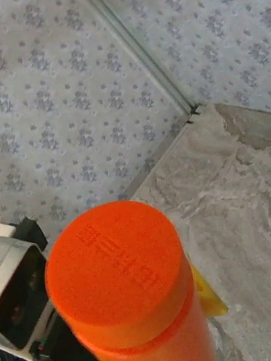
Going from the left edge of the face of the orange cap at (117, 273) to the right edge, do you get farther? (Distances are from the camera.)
no
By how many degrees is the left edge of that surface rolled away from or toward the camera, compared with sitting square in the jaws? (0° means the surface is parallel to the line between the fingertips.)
11° away from the camera
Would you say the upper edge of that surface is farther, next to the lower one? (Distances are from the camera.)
yes
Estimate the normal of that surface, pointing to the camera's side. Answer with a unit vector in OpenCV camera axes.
(-0.19, -0.63, -0.76)
